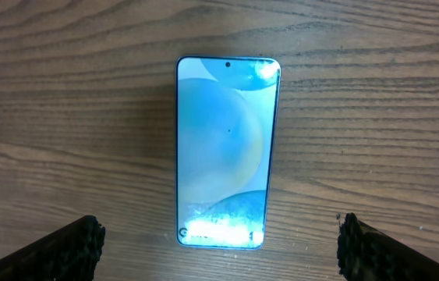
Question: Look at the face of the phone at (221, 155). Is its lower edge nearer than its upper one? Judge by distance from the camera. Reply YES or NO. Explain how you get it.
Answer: Normal (right, down, forward): [-0.04, 0.27, -0.96]
Result: NO

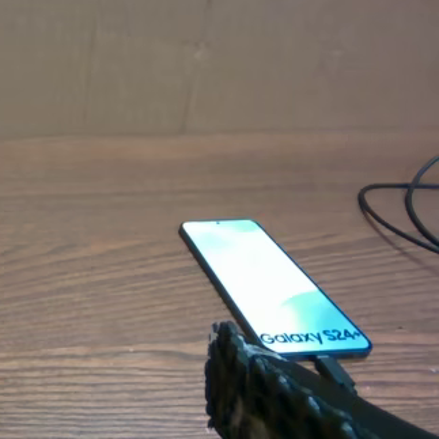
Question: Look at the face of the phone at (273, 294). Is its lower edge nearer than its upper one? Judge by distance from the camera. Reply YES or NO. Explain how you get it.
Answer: Normal (right, down, forward): [0.21, -0.84, -0.51]
Result: YES

